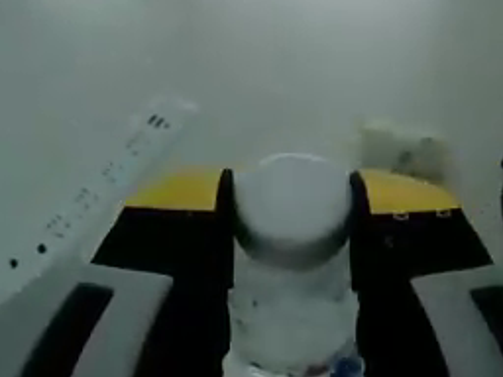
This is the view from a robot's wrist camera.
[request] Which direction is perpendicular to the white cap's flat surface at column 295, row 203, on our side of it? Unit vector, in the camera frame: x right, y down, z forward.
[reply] [-0.08, -0.56, -0.82]
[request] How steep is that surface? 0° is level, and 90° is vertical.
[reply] 3 degrees
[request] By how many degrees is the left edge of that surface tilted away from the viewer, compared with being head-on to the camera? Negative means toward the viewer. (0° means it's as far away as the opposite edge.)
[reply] 1
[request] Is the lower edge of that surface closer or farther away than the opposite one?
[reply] Closer
